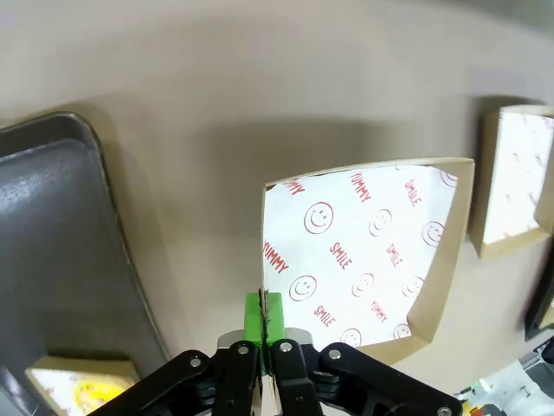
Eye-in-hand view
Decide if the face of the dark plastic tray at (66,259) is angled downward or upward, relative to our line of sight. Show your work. Normal (right, down, forward): (0.16, 0.37, -0.92)
Result: down
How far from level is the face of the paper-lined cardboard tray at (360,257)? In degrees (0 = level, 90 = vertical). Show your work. Normal (right, down, forward): (0.32, 0.27, -0.91)
Up: (0.17, 0.37, -0.92)
Result: 10 degrees
